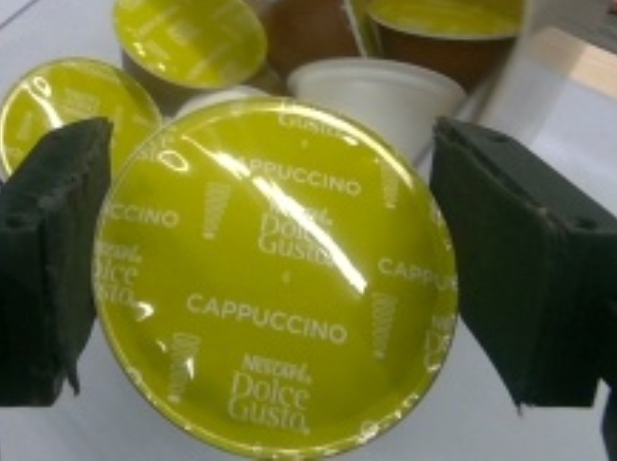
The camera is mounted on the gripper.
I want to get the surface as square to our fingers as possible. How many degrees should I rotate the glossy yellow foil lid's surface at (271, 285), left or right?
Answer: Turn it right by 2°
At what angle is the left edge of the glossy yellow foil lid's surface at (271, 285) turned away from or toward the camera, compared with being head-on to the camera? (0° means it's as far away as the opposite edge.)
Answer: Toward by 4°
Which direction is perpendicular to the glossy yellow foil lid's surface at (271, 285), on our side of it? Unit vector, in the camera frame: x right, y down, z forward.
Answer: [0.13, -0.09, -0.99]
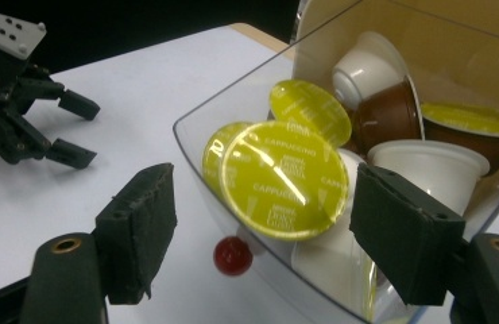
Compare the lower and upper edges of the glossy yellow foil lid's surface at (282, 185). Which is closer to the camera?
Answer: Lower
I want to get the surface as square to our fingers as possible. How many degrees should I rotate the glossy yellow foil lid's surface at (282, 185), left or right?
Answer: Turn it left by 3°
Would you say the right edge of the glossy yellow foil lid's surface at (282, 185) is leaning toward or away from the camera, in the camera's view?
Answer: Away
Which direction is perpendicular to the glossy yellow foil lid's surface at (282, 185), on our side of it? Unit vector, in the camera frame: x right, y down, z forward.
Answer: [0.09, -0.41, -0.91]
